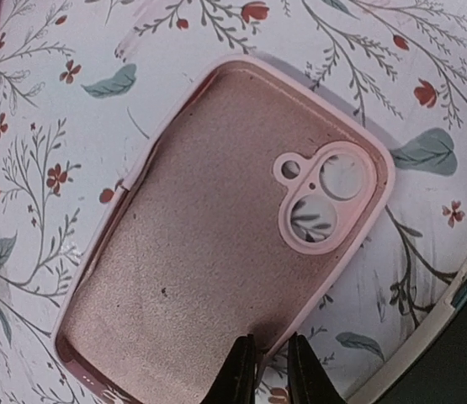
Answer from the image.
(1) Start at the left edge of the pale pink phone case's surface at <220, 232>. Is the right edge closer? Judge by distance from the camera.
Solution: Yes
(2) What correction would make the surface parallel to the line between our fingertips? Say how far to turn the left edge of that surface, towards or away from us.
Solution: Turn it 1 degree towards us
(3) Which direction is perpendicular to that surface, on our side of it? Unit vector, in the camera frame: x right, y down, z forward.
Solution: [-0.13, -0.01, -0.99]
